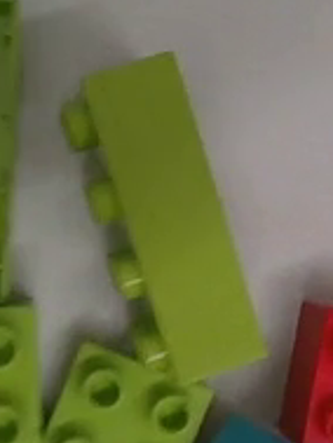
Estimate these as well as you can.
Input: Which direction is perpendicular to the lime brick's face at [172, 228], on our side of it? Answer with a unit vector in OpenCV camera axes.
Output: [0.11, 0.02, -0.99]
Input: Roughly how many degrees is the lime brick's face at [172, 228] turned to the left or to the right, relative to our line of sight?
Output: 7 deg to the right
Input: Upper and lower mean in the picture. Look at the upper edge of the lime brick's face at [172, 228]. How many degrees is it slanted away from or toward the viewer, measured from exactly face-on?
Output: 1 deg toward the viewer
